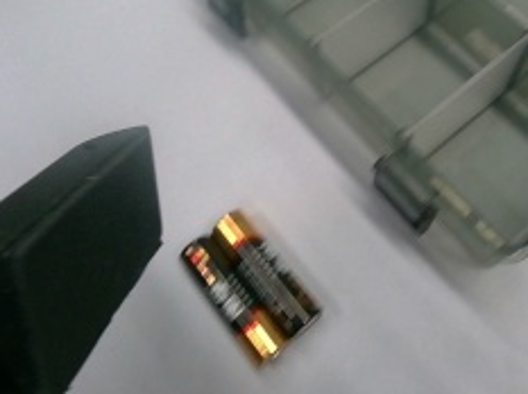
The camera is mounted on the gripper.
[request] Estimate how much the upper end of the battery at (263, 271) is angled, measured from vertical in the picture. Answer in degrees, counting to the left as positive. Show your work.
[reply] Ends: upper (221, 219); lower (307, 326)
Result: 39
